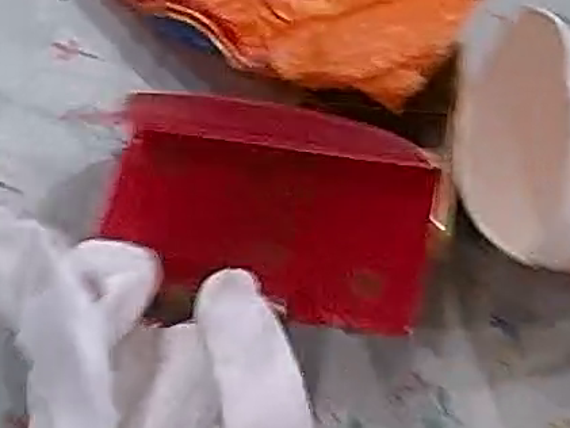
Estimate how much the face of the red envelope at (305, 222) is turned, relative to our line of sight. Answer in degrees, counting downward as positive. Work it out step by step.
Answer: Normal (right, down, forward): [0.08, -0.02, -1.00]
Result: 0
